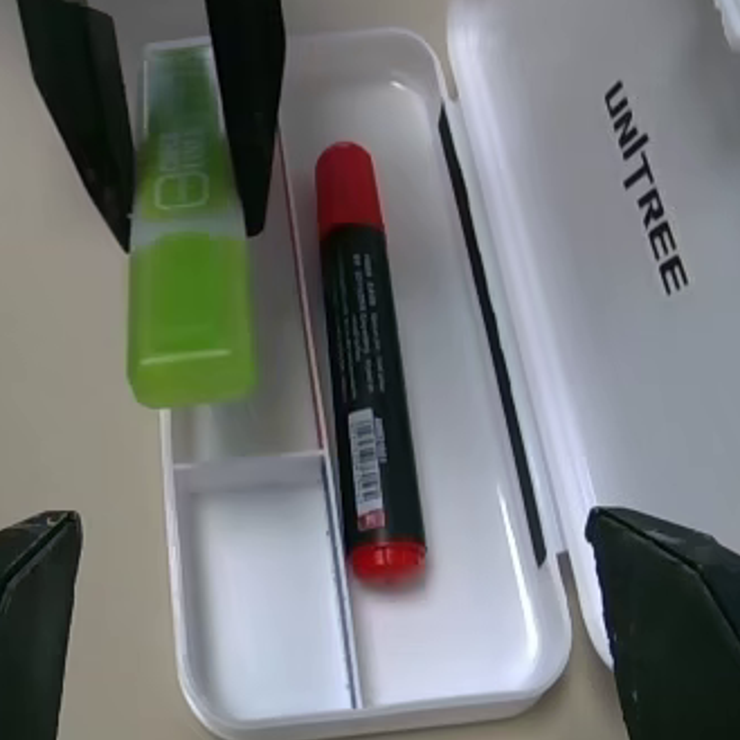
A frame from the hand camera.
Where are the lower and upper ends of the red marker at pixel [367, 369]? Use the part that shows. [387, 584] and [345, 143]
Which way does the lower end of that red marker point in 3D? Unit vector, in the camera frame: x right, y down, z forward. x=0.09, y=0.86, z=-0.51
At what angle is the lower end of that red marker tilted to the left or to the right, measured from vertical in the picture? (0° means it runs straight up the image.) 5° to the right
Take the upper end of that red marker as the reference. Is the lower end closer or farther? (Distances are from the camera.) closer
